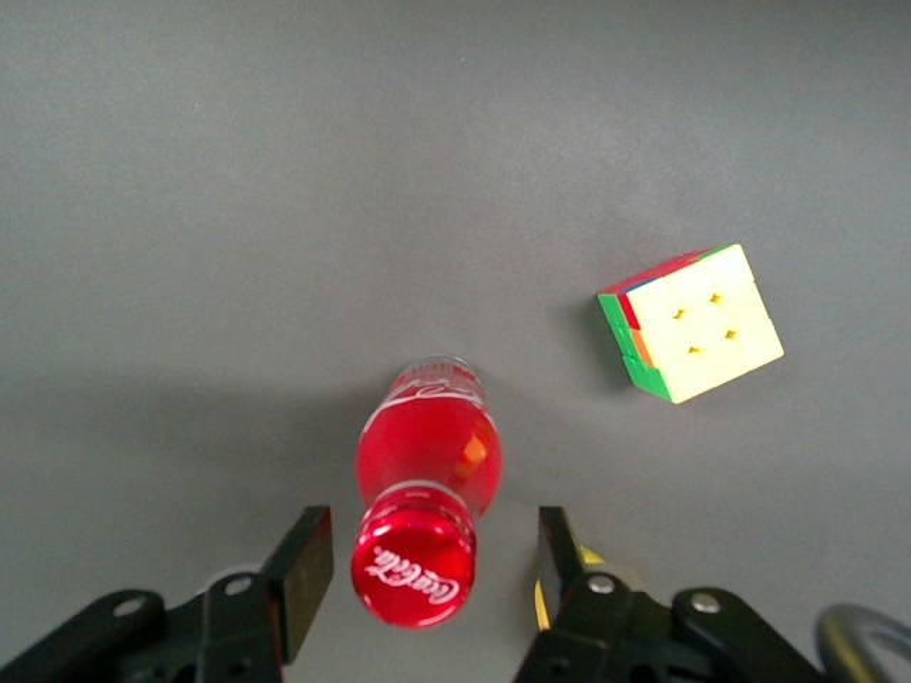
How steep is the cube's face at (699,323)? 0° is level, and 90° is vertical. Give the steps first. Normal (right, down, forward): [0.02, 0.09, -1.00]
Up: [0.01, 0.10, -1.00]
Result: 1 degree
